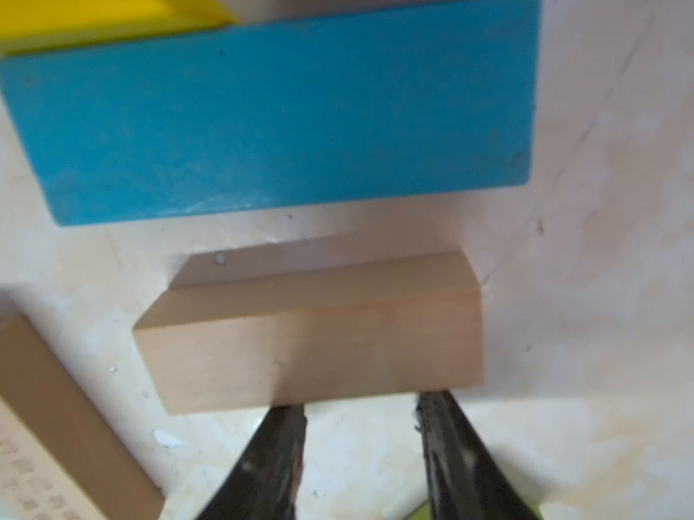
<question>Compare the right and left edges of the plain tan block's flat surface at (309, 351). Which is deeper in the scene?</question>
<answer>the left edge</answer>
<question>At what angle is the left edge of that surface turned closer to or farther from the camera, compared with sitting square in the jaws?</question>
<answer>1 degree farther from the camera</answer>
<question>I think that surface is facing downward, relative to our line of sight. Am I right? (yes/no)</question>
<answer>yes</answer>
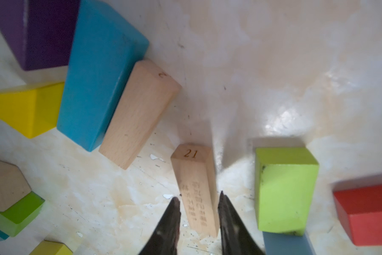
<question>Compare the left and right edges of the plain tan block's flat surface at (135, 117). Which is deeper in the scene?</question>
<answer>the left edge</answer>
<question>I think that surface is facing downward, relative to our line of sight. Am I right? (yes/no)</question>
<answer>yes</answer>
